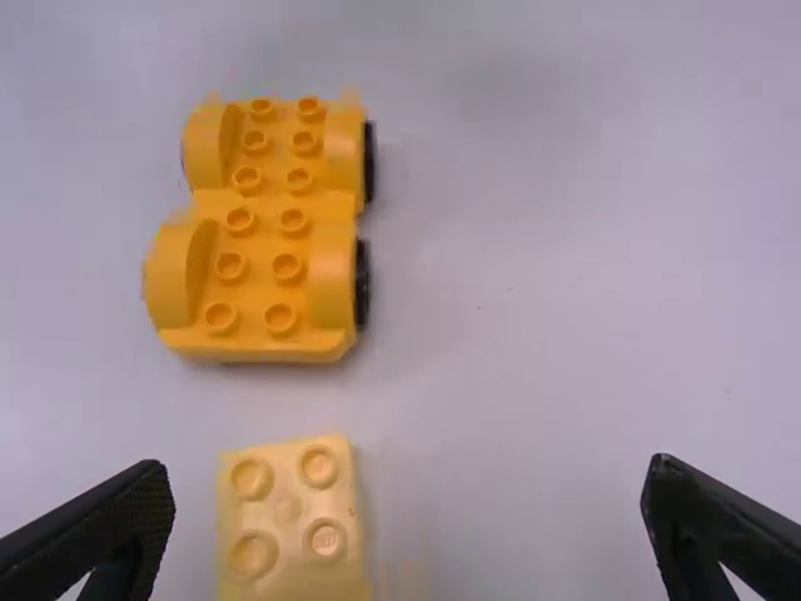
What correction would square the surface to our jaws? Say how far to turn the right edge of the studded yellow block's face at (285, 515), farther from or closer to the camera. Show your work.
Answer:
Normal (right, down, forward): [0.03, -0.42, -0.91]
Line between the fingertips: [1.00, -0.01, -0.01]
Result: Turn it 3 deg closer to the camera.
